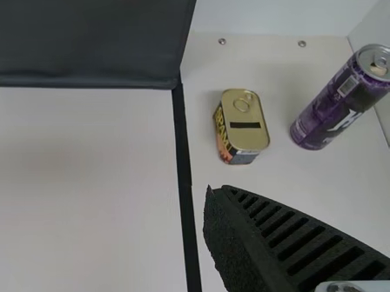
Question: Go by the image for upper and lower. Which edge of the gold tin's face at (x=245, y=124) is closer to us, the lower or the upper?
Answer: lower

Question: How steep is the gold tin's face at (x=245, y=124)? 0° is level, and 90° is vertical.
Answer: 3°

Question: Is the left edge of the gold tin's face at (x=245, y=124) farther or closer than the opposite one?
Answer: closer

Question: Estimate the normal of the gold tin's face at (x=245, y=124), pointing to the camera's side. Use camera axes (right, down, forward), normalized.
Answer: x=0.18, y=-0.48, z=-0.86

